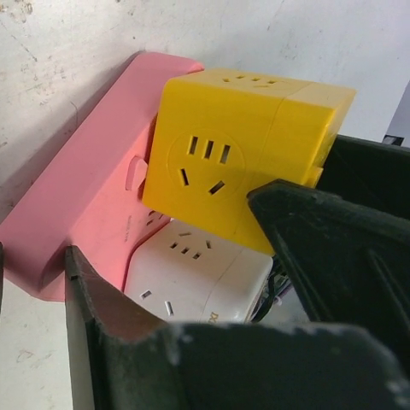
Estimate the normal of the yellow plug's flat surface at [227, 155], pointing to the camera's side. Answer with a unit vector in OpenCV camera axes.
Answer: (-0.39, 0.31, -0.87)
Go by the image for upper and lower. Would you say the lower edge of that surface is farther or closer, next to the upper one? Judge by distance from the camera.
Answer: Farther
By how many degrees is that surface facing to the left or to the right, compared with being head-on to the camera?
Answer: 20° left
